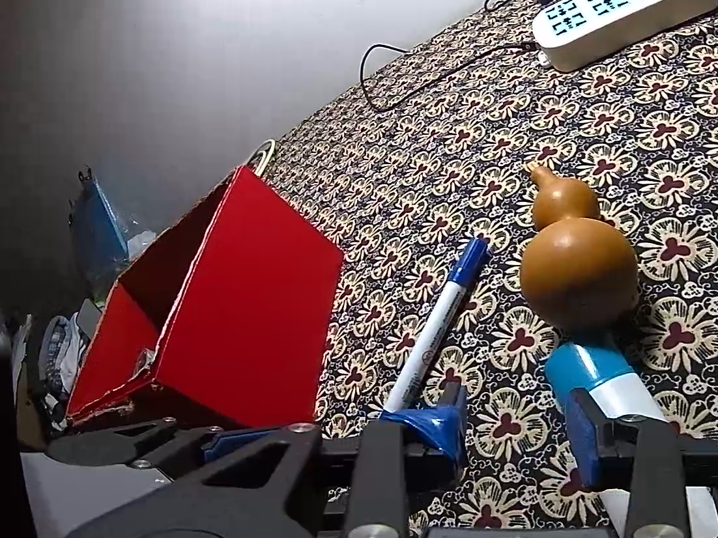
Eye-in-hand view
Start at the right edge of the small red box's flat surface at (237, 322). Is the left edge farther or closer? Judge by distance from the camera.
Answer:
closer
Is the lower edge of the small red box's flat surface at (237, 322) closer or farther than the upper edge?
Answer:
closer
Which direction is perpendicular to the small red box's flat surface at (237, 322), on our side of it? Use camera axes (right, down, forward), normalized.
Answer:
x=0.73, y=-0.32, z=-0.60
